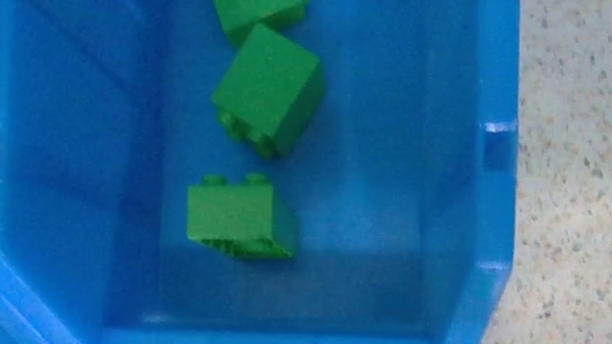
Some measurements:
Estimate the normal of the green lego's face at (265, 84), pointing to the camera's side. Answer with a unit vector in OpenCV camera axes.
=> (-0.14, -0.27, -0.95)
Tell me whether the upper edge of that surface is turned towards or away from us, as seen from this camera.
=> Away from us.
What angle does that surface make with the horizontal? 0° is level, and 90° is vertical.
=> 1°.
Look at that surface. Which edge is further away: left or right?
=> The left edge.
